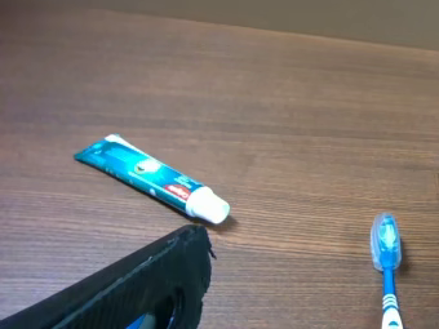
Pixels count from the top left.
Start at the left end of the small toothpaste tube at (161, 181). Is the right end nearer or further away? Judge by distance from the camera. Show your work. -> Ends: right (226, 216); left (87, 140)
Axis, left to right (right, down, forward): (0.67, 0.37, -0.65)
Result: nearer
